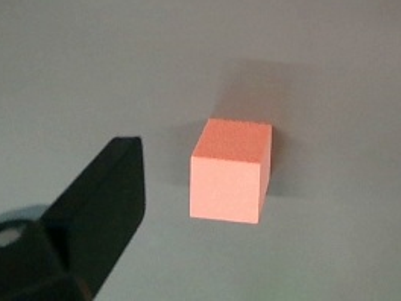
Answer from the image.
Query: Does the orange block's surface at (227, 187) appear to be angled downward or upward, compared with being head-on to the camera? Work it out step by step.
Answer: Normal (right, down, forward): [-0.25, 0.56, -0.79]
Result: Down
